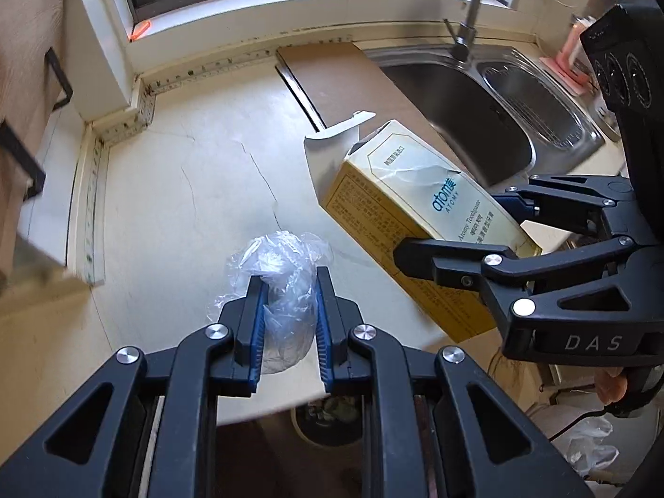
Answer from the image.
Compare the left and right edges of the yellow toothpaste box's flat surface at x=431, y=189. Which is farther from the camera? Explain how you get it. Normal (right, down, forward): [0.24, -0.34, -0.91]
Result: right
